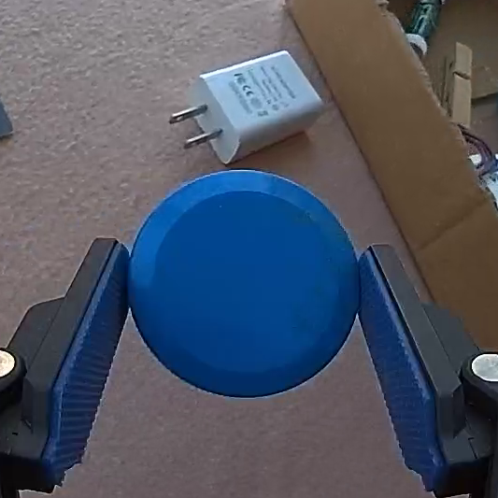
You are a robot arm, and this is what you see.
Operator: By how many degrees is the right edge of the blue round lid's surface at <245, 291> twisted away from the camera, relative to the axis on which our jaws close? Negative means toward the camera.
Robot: 3
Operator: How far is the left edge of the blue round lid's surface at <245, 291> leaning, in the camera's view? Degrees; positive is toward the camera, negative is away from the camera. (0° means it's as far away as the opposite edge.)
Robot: 4
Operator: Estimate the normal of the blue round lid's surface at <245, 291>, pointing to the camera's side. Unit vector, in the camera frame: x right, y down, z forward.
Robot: (0.07, -0.01, -1.00)
